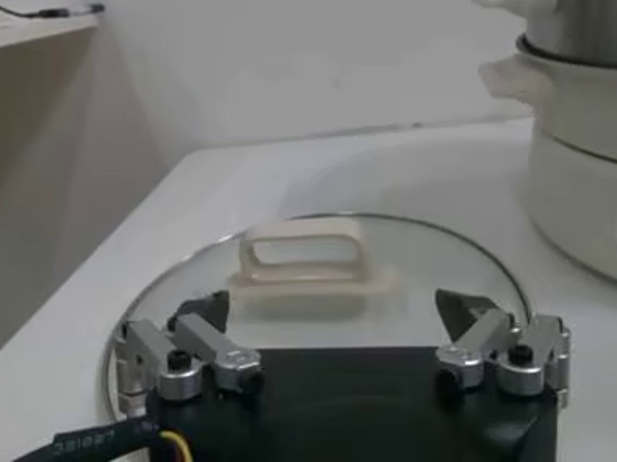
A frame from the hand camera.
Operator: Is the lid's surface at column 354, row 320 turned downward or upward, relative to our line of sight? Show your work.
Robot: Normal (right, down, forward): [-0.14, -0.86, -0.49]
Result: Upward
